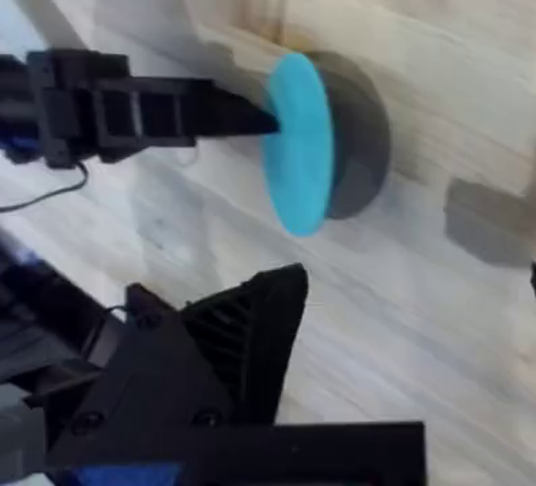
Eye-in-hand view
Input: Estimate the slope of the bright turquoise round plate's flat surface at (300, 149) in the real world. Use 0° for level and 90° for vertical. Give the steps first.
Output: Normal (right, down, forward): [-0.93, 0.14, -0.35]
Up: [-0.69, 0.32, -0.65]
Result: 24°
